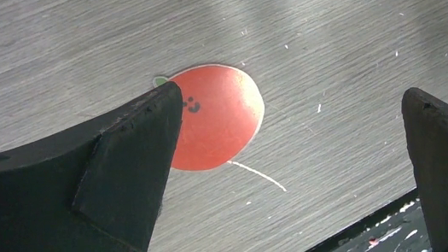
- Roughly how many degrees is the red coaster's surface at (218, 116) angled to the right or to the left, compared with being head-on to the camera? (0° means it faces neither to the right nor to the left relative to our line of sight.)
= 5 degrees right.
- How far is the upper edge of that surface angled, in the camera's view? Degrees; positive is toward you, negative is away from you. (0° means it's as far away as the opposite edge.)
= 20
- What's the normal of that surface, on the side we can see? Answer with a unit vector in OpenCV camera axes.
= (0.10, 0.36, -0.93)
